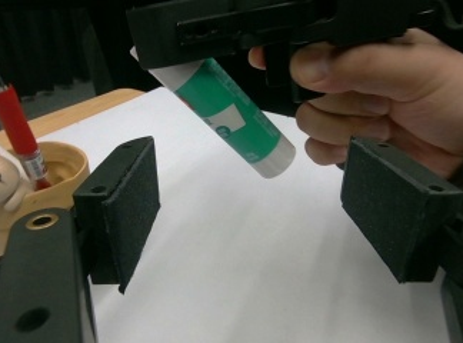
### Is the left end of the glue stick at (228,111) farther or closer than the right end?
Closer.

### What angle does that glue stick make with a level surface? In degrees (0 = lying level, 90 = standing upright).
43°.

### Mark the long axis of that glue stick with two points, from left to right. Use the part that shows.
(164,51) and (287,166)

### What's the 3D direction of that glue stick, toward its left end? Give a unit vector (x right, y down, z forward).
x=-0.68, y=-0.55, z=-0.48

